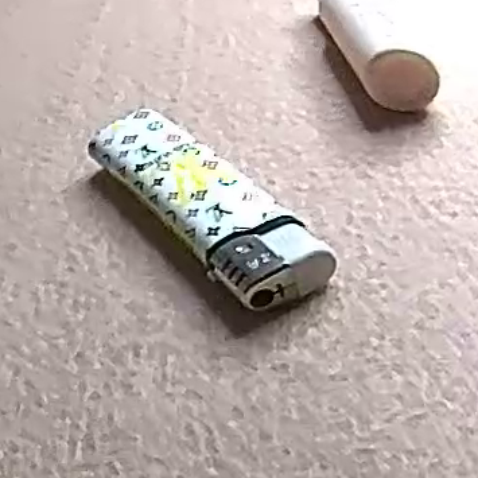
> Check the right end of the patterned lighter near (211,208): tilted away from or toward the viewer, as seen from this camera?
Toward the viewer
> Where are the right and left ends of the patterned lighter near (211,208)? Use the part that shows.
(306,306) and (110,118)
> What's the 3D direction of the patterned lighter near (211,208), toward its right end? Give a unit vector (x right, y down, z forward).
(0.47, 0.51, -0.72)
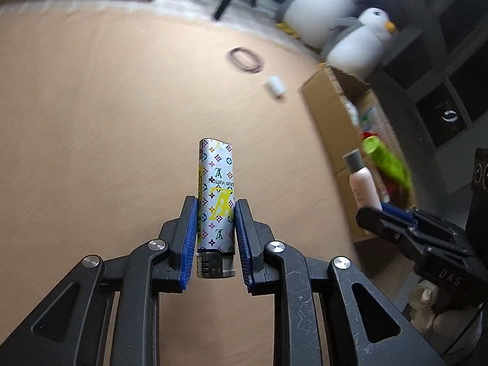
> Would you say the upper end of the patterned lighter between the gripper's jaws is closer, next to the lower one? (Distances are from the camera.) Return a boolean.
False
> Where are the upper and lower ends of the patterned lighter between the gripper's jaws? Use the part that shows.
(217,138) and (214,278)
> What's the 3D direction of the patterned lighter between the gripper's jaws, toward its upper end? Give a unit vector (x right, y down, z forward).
(-0.03, -0.94, 0.33)
